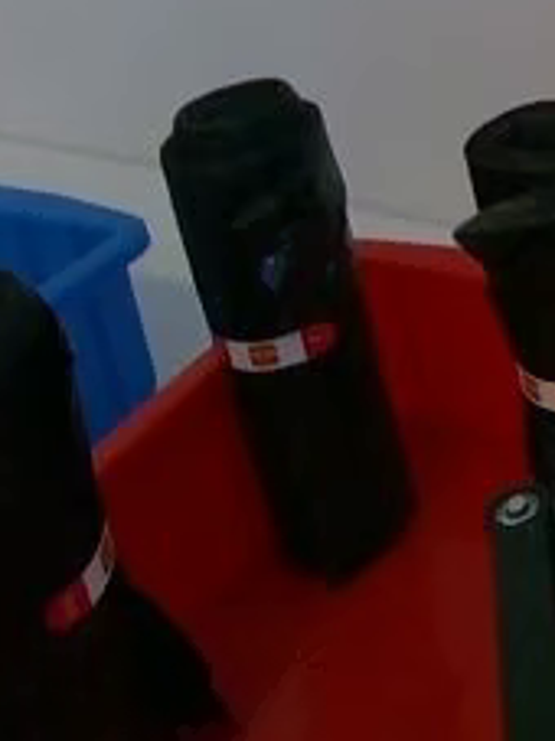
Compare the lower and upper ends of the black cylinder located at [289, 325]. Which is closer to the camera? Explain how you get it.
Ends: upper [224, 88]; lower [357, 571]
Axis, lower to upper (right, down, forward): (-0.25, -0.76, -0.60)
Result: Upper

